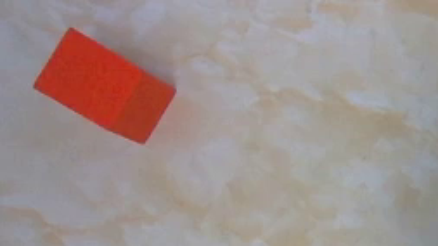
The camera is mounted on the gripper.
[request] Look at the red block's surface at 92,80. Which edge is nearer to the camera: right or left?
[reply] right
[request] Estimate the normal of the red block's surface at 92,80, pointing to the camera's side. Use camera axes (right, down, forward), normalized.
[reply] [-0.31, -0.18, -0.93]
